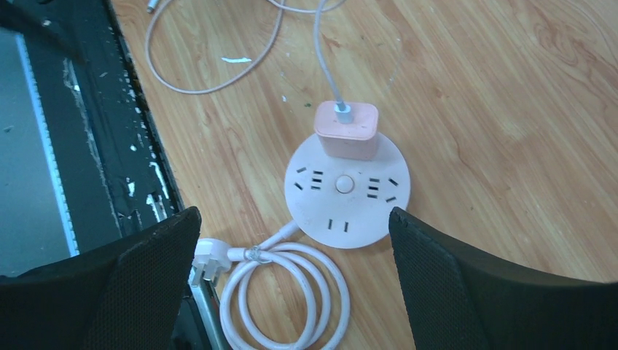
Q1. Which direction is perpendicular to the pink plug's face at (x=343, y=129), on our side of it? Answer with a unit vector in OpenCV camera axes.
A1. x=-0.22, y=-0.21, z=-0.95

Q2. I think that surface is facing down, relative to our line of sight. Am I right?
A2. no

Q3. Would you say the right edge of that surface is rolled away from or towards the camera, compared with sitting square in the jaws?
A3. towards the camera

